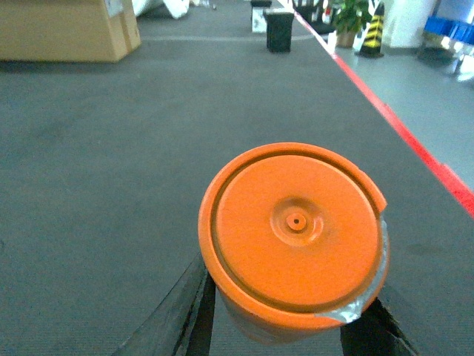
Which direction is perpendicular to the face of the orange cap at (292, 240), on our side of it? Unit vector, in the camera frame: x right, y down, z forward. x=-0.04, y=-0.28, z=-0.96
